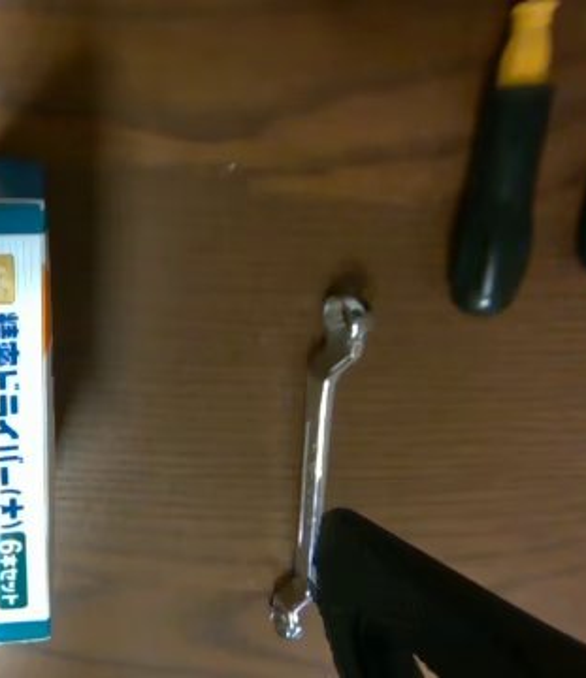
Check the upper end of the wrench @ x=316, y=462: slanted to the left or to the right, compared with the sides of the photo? To the right.
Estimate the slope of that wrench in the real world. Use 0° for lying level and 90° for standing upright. 1 degree.
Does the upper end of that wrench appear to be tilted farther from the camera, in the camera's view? No.
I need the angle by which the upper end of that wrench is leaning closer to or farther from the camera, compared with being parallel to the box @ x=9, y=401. Closer to the camera by 3 degrees.
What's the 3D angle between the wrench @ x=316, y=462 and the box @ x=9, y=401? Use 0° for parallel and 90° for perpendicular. 4 degrees.
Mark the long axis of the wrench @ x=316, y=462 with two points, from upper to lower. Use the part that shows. x=339, y=295 and x=290, y=640
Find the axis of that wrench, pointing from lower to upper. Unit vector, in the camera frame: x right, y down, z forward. [0.10, -0.91, -0.39]
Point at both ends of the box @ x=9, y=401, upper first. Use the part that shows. x=3, y=161 and x=16, y=660
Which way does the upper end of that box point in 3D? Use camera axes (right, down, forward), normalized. [0.14, -0.93, -0.34]
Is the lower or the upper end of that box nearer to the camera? The upper end.
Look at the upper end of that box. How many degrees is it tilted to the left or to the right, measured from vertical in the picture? To the left by 2 degrees.
